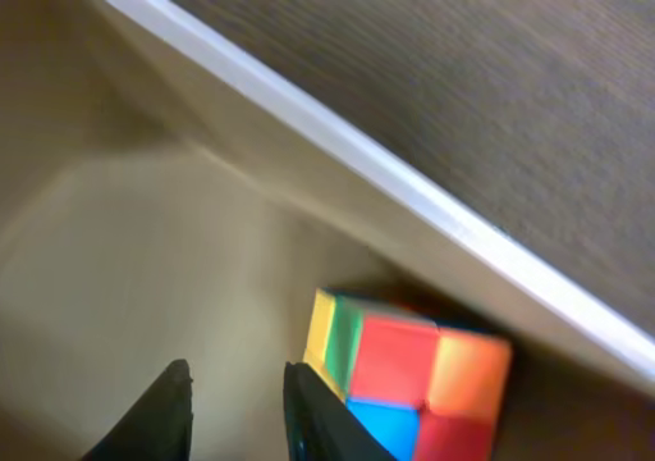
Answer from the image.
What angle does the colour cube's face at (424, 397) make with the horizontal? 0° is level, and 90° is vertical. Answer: 4 degrees
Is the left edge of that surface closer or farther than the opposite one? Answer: closer
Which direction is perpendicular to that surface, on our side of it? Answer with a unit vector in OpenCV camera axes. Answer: x=0.22, y=-0.01, z=-0.97
